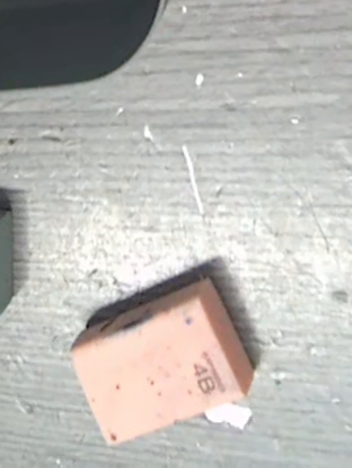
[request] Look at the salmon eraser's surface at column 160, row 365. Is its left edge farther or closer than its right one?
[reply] Farther
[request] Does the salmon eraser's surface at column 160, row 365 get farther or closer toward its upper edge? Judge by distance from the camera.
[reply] Closer
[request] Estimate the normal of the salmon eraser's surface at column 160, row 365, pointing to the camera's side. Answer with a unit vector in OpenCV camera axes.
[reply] [-0.37, 0.46, -0.80]
